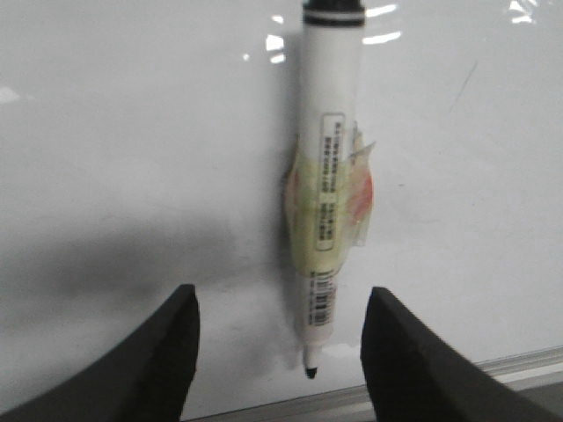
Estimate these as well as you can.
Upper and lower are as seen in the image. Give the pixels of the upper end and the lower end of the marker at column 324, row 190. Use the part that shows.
column 339, row 0 and column 310, row 378

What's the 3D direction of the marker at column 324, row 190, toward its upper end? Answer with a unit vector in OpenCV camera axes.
(0.03, -0.89, -0.46)

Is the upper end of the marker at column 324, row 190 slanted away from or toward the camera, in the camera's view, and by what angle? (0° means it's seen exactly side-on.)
29° toward

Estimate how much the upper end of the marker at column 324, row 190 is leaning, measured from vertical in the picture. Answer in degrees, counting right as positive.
4

